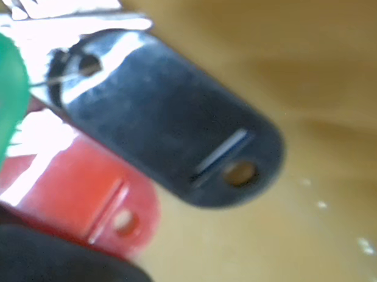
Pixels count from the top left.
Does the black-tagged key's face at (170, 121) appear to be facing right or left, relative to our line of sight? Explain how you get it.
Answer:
Normal (right, down, forward): [0.52, 0.30, -0.80]
Result: right
